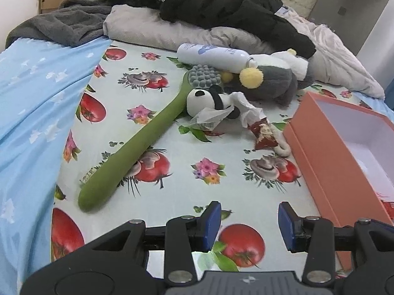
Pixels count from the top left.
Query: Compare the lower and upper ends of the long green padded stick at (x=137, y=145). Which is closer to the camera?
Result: the lower end
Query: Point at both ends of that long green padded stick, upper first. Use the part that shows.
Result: (x=199, y=85) and (x=81, y=210)
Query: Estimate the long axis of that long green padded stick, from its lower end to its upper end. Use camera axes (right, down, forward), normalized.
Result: x=0.41, y=-0.58, z=0.71
